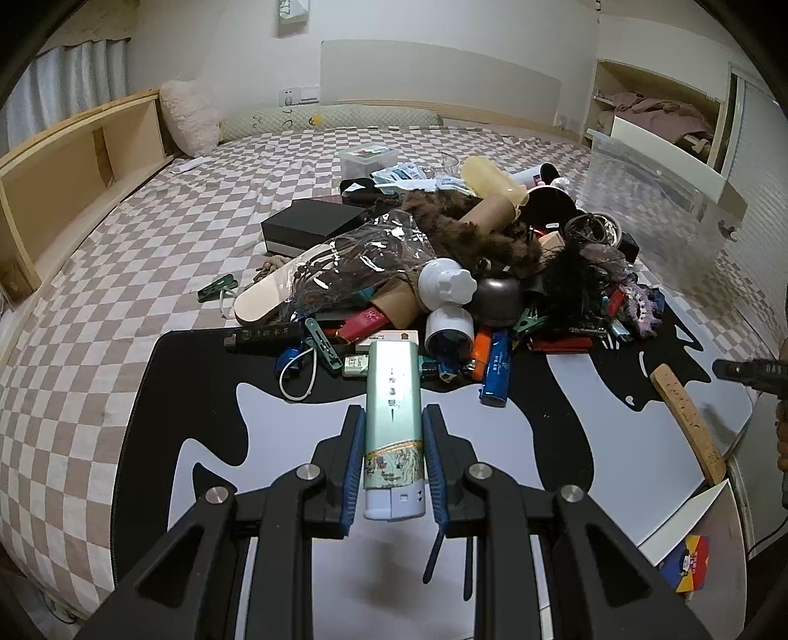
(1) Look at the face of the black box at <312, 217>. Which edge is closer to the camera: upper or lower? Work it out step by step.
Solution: Normal (right, down, forward): x=0.04, y=-0.72, z=-0.69
Result: The lower edge
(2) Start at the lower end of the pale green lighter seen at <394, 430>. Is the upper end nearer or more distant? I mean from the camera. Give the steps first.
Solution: Ends: upper <392, 339>; lower <396, 521>
Axis, lower to upper (right, down, forward): x=-0.02, y=-0.73, z=0.69
Result: More distant
